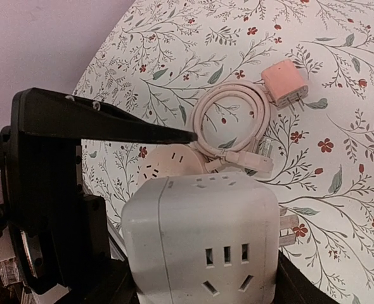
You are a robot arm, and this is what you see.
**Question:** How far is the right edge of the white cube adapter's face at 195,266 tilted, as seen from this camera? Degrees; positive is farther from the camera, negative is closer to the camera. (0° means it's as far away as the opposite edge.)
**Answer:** 3

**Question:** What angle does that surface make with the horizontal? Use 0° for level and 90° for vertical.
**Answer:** 35 degrees

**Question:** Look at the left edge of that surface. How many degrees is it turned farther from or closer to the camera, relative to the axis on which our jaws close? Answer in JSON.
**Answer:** {"direction": "closer", "degrees": 5}

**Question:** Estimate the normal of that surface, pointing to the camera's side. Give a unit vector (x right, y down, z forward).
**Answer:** (0.00, 0.07, -1.00)

